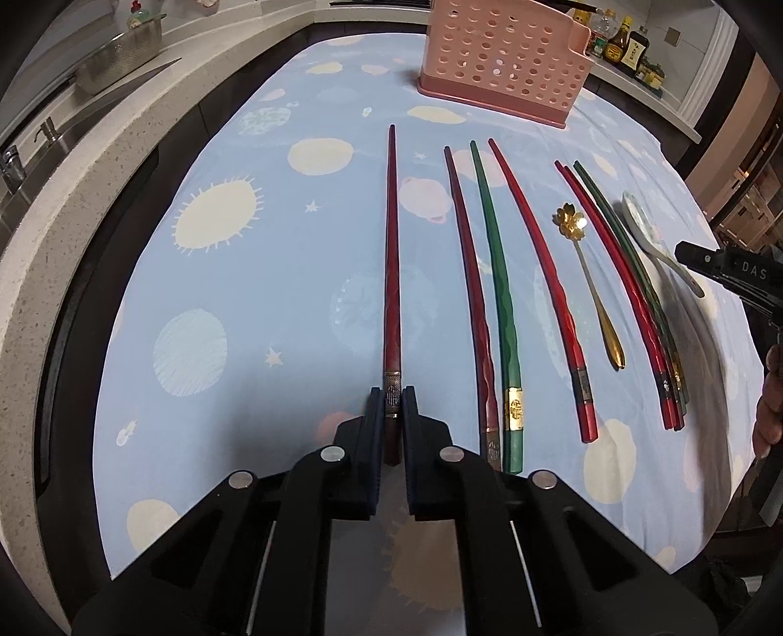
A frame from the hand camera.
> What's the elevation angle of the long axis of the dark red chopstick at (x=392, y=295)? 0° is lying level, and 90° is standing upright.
0°
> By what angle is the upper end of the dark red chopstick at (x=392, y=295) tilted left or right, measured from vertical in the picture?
0°
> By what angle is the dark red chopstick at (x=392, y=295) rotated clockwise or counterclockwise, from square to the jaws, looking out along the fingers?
0°
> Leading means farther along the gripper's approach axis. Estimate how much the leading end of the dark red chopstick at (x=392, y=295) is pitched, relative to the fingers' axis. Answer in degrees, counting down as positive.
-50
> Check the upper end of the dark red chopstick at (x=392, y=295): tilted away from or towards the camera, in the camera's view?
away
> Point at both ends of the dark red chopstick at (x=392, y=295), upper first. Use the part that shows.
(x=391, y=125) and (x=392, y=466)
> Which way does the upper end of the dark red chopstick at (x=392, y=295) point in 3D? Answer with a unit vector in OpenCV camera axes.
(0.00, -0.91, 0.42)
